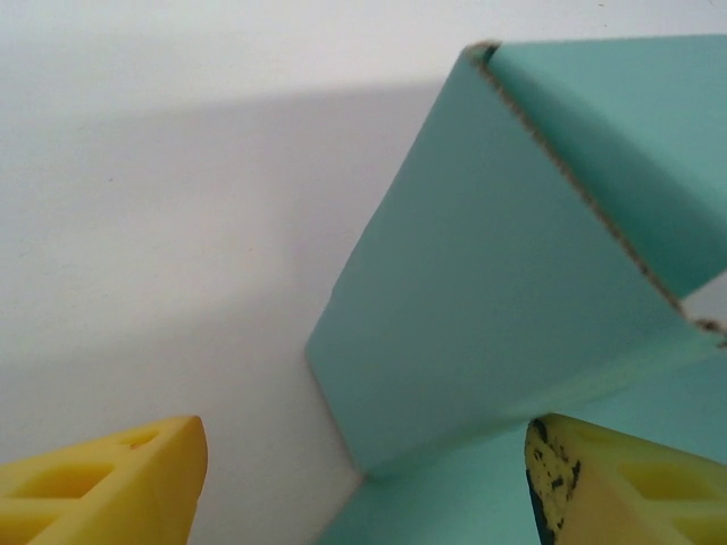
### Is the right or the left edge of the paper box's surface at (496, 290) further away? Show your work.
Normal (right, down, forward): x=-0.82, y=0.25, z=-0.51
Result: The left edge

